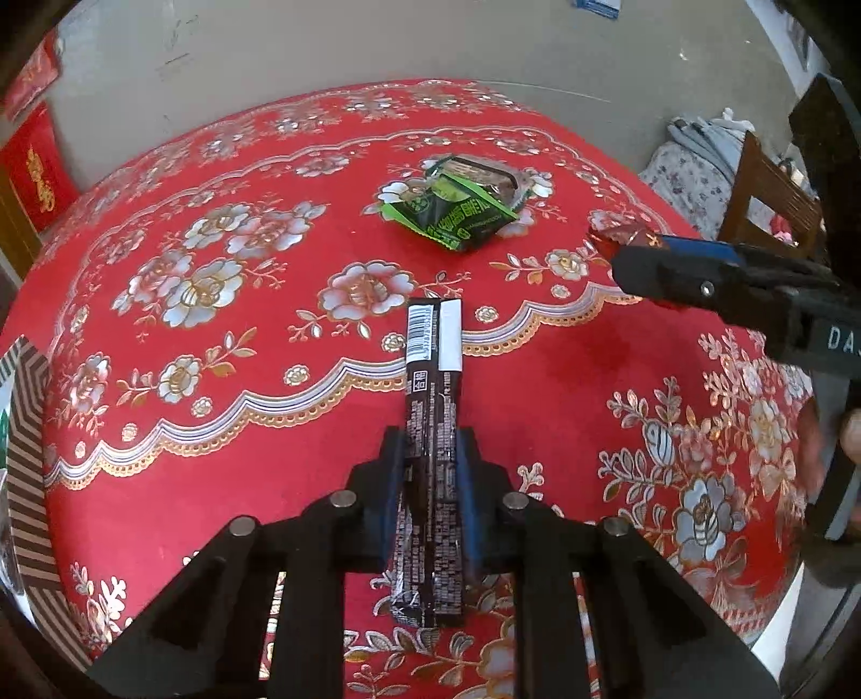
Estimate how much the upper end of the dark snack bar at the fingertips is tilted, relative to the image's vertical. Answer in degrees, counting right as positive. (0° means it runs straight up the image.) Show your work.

Ends: upper 433,299; lower 427,627
Result: 1

